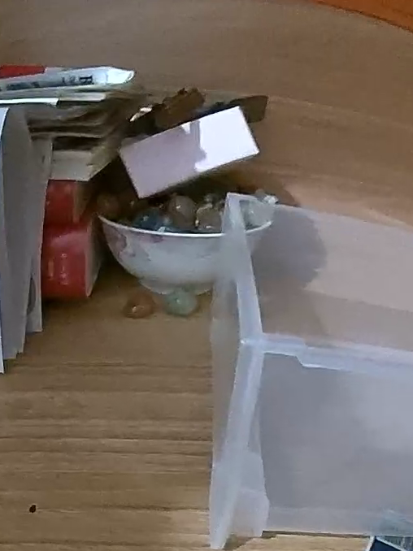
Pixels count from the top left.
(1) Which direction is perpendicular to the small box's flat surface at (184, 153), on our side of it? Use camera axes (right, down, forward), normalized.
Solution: x=0.09, y=0.12, z=-0.99
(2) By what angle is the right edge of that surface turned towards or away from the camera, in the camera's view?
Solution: 3 degrees away
